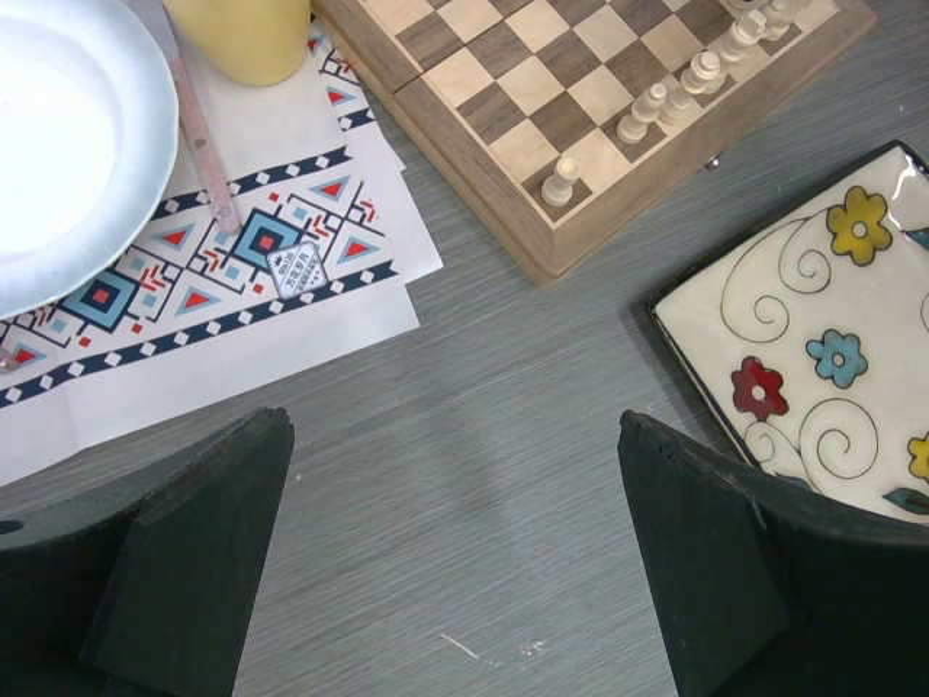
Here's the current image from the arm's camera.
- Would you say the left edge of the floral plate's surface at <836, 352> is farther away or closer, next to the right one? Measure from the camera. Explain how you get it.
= Normal (right, down, forward): x=0.09, y=-0.17, z=-0.98
Result: Closer
